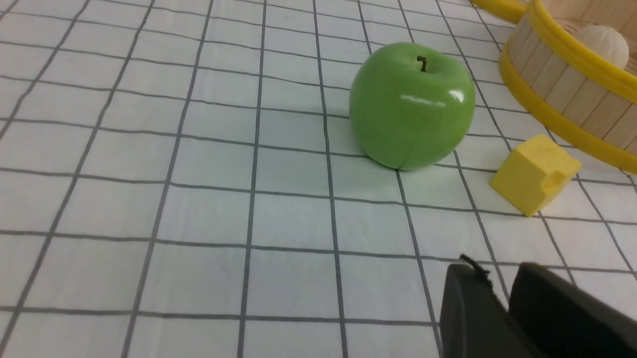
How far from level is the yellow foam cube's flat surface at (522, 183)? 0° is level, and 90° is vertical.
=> 87 degrees
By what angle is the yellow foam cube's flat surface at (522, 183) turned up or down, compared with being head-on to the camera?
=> 20 degrees down
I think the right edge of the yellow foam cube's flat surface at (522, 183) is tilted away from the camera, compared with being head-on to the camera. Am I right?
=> No
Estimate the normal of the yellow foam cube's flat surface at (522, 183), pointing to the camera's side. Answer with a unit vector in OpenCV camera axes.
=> [-0.74, 0.30, -0.60]
